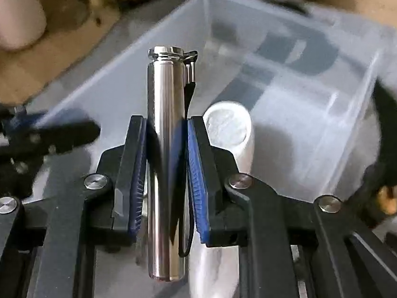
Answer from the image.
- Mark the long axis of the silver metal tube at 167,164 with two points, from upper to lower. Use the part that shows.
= 168,46 and 165,281
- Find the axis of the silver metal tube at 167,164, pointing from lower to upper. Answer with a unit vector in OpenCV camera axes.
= (0.00, -1.00, -0.02)
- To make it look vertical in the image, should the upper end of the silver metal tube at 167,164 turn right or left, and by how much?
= Turn it left by 1 degree.
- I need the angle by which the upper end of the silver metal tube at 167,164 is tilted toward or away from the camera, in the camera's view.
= Toward by 5 degrees.
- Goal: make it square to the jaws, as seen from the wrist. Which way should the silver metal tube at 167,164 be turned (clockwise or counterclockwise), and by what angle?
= Turn it counterclockwise by 1 degree.
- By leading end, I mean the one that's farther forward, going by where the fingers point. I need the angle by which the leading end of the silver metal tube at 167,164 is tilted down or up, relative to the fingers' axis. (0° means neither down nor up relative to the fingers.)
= Up by 58 degrees.
